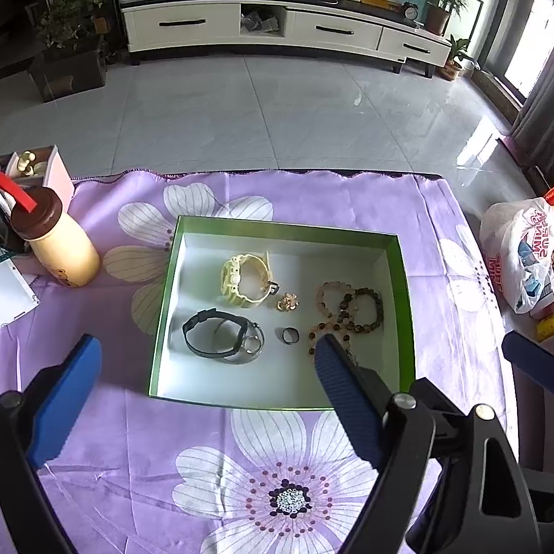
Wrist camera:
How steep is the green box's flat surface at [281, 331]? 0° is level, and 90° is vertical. 1°
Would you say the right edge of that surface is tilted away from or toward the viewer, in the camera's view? away
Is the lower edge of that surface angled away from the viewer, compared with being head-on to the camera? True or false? false
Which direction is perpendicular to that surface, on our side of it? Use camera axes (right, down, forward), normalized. x=0.16, y=-0.40, z=-0.90
